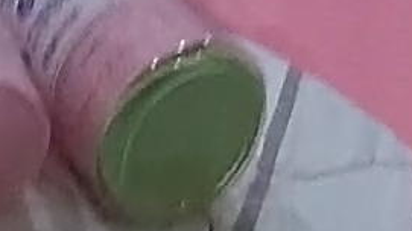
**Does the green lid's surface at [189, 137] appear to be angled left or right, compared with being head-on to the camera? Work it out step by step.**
Normal (right, down, forward): (0.58, 0.51, -0.64)
Result: right

